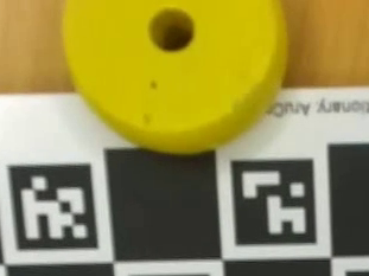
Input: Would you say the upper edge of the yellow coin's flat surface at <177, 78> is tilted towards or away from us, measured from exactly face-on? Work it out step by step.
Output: Normal (right, down, forward): [-0.23, -0.30, -0.93]
Result: Away
